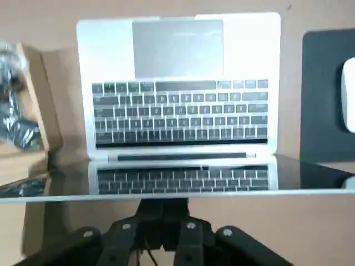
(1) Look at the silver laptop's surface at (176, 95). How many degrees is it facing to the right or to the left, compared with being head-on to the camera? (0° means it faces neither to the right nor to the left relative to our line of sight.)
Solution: 2 degrees to the left
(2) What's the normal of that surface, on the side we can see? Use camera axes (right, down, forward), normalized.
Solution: (-0.02, 0.13, -0.99)
